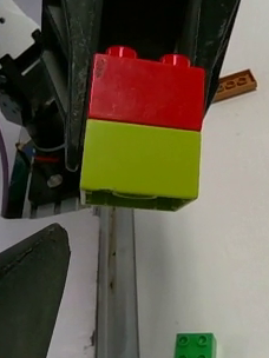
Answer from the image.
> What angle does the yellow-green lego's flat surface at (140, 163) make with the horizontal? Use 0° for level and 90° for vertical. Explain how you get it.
Normal (right, down, forward): [0.07, -0.14, -0.99]
Up: [-0.30, -0.64, -0.70]
Result: 40 degrees
